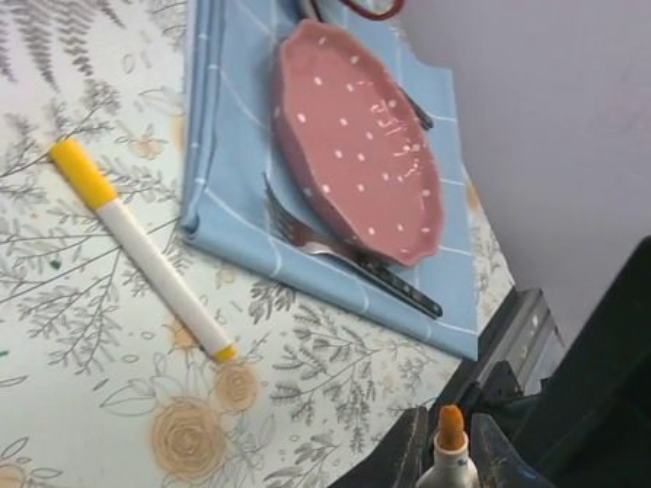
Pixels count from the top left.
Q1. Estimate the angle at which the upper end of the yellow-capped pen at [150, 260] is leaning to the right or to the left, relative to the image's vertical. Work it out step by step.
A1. Ends: upper [56, 143]; lower [229, 360]
Result: To the left by 39°

